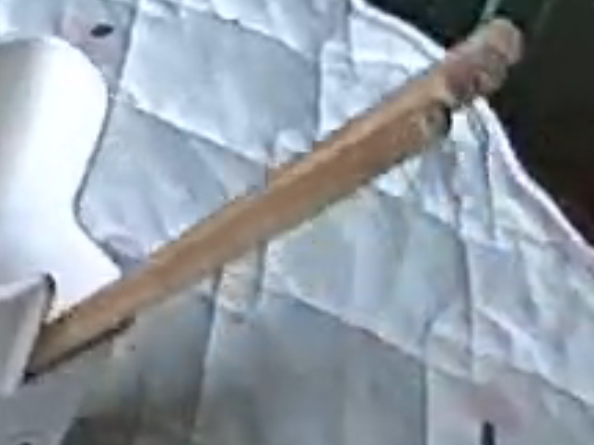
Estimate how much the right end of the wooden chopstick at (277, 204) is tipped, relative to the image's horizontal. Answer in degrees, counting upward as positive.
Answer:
33
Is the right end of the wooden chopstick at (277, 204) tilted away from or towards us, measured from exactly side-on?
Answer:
Towards.
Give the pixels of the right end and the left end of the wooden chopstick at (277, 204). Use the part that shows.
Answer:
(523, 38) and (23, 359)
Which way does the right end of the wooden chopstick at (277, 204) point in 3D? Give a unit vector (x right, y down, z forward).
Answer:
(0.65, -0.39, -0.65)
